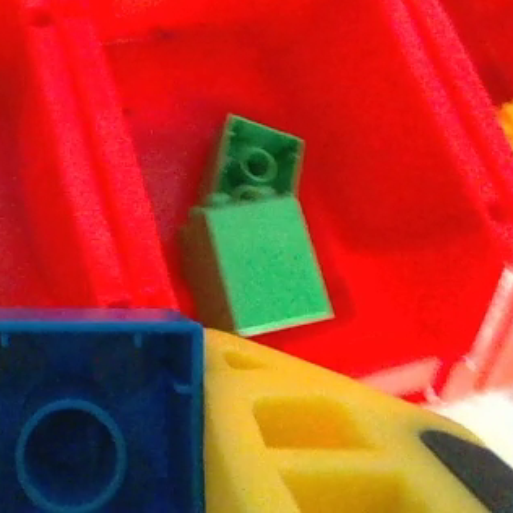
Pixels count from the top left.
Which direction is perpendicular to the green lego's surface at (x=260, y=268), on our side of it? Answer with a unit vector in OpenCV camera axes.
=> x=0.39, y=-0.18, z=-0.90
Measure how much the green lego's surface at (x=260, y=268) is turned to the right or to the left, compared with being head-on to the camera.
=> To the right by 24 degrees.
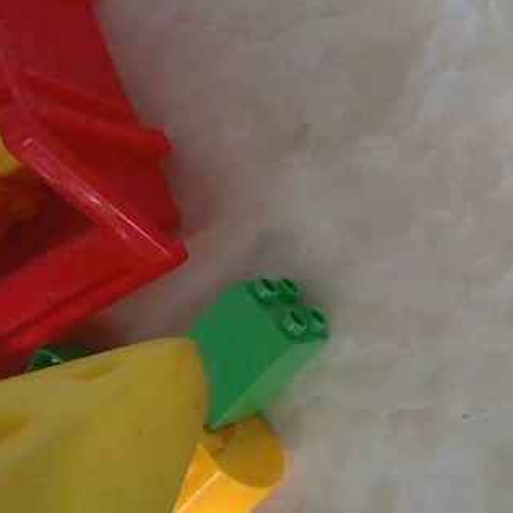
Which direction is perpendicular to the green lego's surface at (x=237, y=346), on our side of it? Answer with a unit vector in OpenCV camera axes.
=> x=-0.47, y=-0.06, z=-0.88
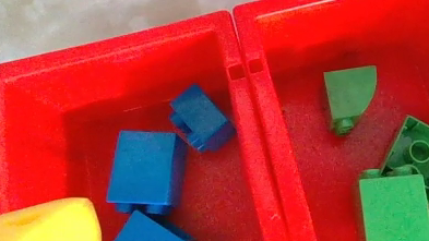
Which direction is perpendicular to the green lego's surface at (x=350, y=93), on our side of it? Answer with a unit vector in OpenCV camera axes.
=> x=-0.19, y=-0.23, z=-0.95
